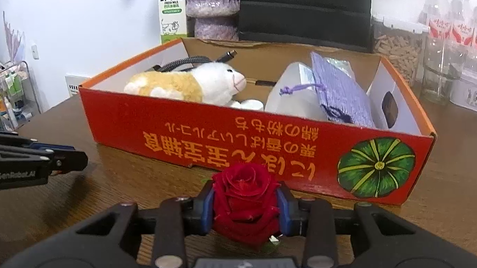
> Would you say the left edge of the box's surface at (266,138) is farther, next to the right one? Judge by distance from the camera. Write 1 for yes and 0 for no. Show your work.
Normal (right, down, forward): [-0.32, 0.55, -0.77]
Result: 1
